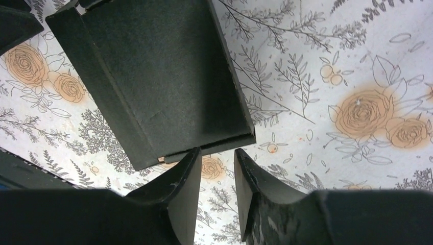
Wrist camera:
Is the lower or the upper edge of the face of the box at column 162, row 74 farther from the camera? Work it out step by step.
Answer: Normal (right, down, forward): x=-0.11, y=0.41, z=-0.91
Result: Lower.
